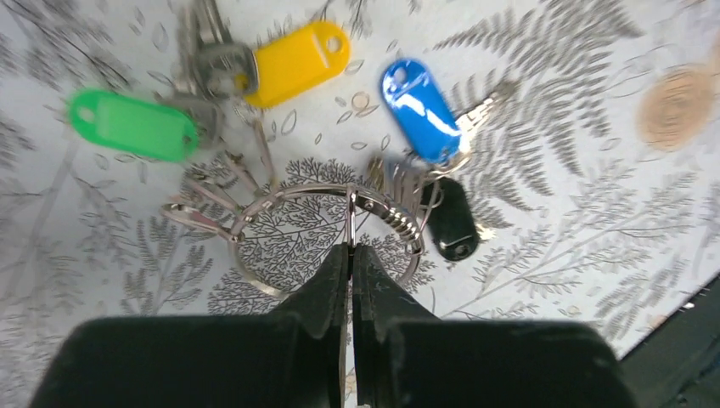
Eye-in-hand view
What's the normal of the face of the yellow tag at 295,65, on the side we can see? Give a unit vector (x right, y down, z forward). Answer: x=0.14, y=0.30, z=-0.94
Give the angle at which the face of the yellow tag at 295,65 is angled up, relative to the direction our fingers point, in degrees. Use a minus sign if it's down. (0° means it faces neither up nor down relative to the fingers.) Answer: 31
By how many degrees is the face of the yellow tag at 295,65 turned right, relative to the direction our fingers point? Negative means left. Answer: 10
